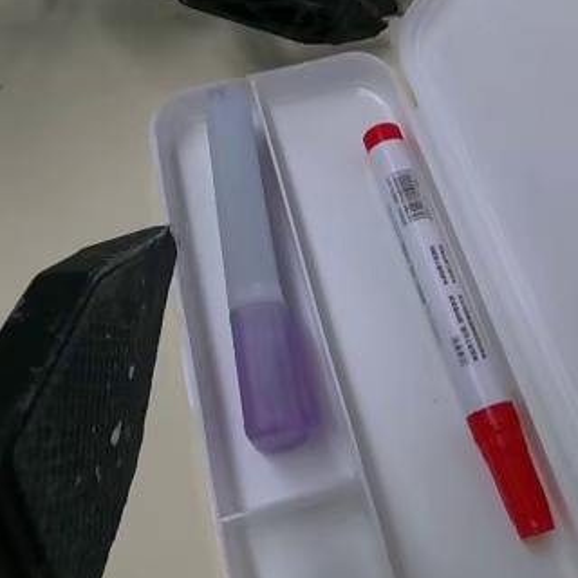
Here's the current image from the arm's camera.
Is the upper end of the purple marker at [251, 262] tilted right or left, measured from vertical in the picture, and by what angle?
left by 10 degrees

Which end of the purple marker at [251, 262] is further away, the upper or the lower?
upper

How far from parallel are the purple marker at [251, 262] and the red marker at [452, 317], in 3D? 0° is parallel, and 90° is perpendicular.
4 degrees

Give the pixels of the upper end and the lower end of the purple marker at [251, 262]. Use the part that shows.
[219, 85] and [285, 449]

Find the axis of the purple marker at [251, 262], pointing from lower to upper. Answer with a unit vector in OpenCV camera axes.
[-0.19, -0.85, 0.49]

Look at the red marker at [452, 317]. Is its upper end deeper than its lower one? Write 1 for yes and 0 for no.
1

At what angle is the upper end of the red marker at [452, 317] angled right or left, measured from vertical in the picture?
left by 21 degrees

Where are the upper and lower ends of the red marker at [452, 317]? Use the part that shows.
[377, 125] and [536, 534]

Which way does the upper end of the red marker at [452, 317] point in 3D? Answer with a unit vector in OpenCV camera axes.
[-0.23, -0.87, 0.44]

